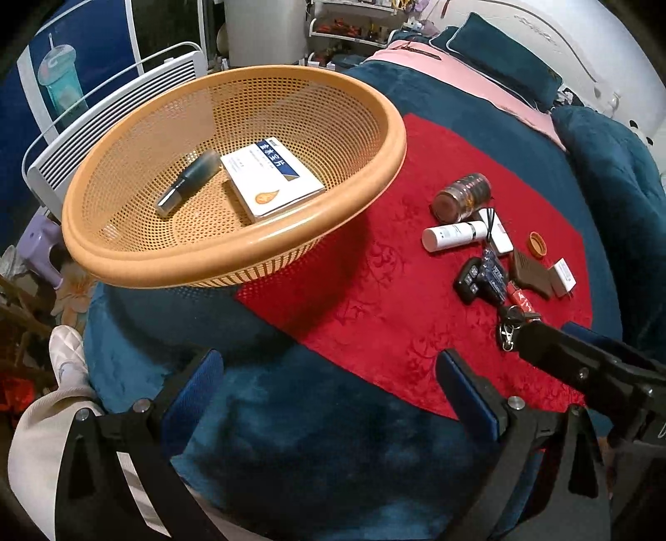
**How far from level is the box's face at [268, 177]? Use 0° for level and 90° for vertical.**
6 degrees.

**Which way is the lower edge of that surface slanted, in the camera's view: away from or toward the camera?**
Toward the camera.

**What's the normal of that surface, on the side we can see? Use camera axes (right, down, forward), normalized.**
x=0.04, y=-0.45, z=-0.89

